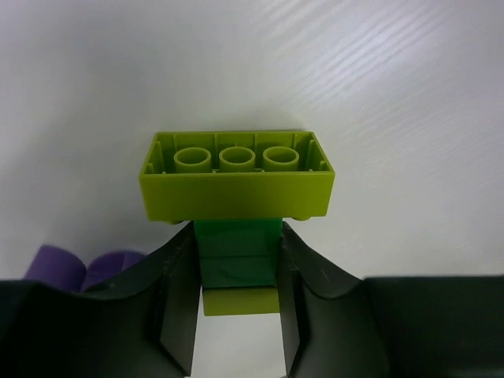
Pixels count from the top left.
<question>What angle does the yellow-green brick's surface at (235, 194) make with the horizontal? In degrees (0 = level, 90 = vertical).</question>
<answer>6 degrees</answer>
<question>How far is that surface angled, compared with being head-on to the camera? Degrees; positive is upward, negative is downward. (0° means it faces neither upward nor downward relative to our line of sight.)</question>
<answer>-37</answer>
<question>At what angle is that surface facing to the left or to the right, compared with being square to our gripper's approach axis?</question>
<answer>3 degrees to the right</answer>
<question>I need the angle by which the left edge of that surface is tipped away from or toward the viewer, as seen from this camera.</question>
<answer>1 degree toward the viewer</answer>
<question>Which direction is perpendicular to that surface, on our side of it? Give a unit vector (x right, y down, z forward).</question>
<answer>(0.05, 0.58, -0.81)</answer>
